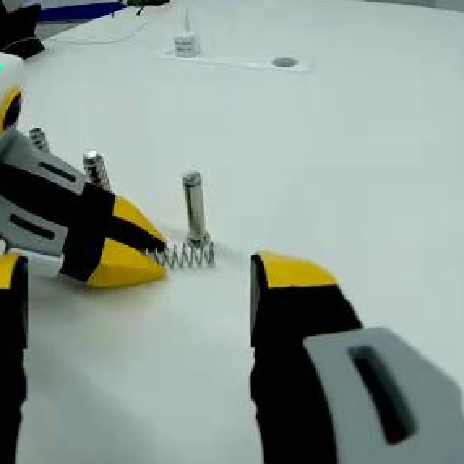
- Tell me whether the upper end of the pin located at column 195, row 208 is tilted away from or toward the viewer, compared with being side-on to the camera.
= Toward.
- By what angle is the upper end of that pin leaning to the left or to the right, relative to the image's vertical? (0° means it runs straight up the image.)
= Left by 6 degrees.
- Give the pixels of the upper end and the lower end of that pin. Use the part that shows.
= column 191, row 171 and column 199, row 245
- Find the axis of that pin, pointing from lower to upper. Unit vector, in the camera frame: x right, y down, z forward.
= [-0.02, -0.66, -0.75]
